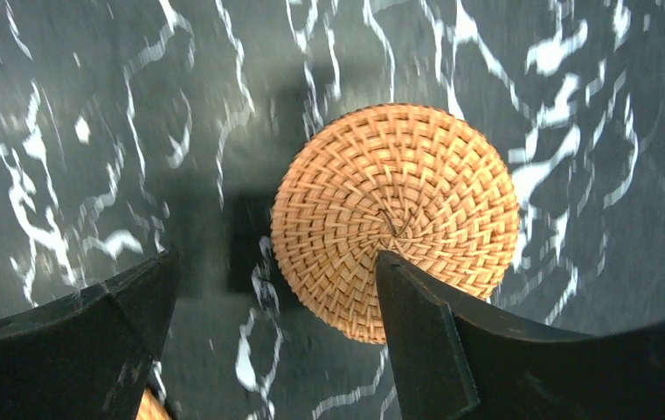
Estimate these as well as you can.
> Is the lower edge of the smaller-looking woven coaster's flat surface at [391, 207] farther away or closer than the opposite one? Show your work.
Normal (right, down, forward): (-0.01, 0.23, -0.97)
Result: Farther away.
